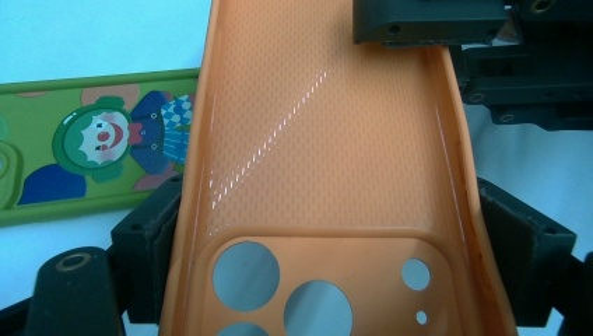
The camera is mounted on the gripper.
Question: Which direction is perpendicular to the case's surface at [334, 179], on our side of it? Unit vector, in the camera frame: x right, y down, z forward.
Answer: x=0.04, y=-0.38, z=-0.92

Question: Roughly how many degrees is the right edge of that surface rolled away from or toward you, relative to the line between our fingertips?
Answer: 2° away from me

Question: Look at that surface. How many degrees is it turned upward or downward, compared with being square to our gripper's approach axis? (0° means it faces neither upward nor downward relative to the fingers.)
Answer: 40° upward

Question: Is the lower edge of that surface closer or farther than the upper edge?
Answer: Closer

